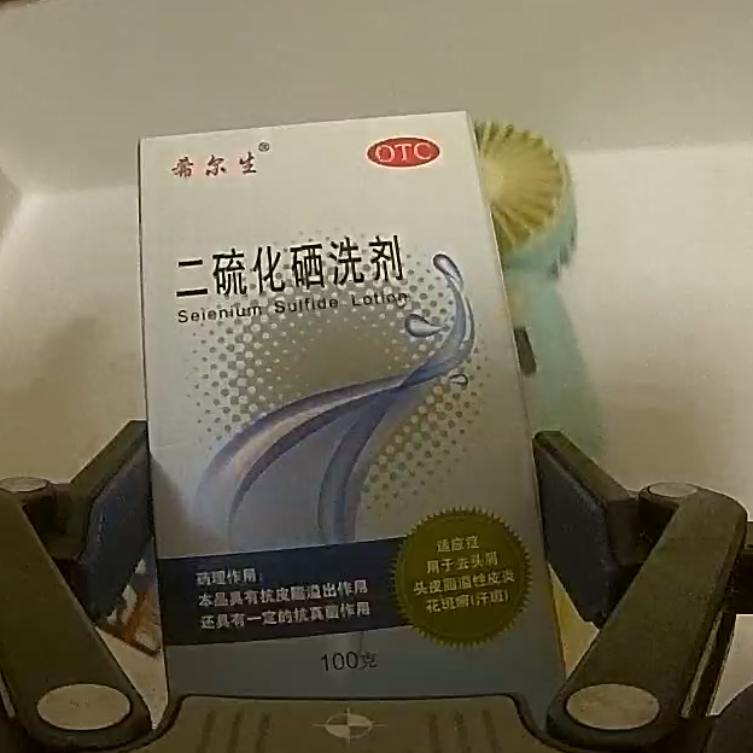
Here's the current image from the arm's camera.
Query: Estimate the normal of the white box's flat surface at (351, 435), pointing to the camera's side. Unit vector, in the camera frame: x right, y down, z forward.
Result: [0.00, -0.32, -0.95]
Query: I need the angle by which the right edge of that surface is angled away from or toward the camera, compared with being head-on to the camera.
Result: toward by 1°
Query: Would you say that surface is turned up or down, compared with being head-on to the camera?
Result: up
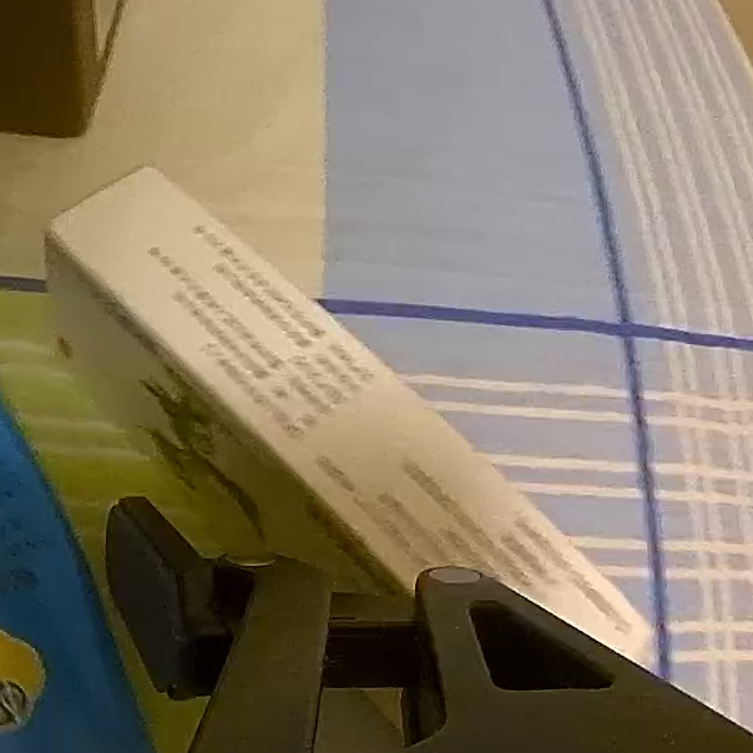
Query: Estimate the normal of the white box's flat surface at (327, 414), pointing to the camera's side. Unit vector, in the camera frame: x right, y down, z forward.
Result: [0.18, -0.53, -0.83]
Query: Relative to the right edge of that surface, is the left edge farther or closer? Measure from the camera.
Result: closer
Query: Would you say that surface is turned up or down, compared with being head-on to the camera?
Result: up
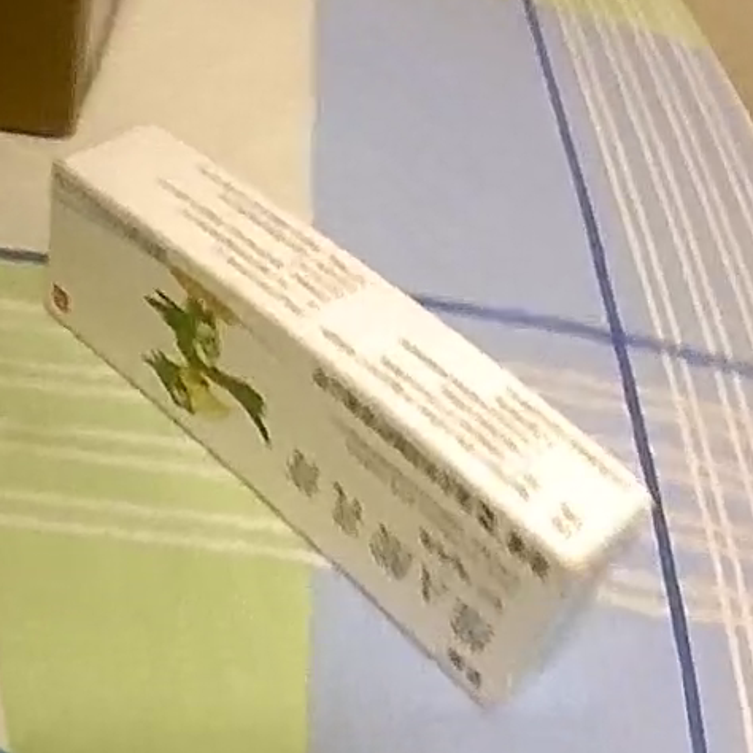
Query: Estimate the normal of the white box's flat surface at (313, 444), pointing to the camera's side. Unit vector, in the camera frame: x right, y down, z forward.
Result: [-0.62, 0.35, -0.70]
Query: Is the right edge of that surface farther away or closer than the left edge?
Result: closer
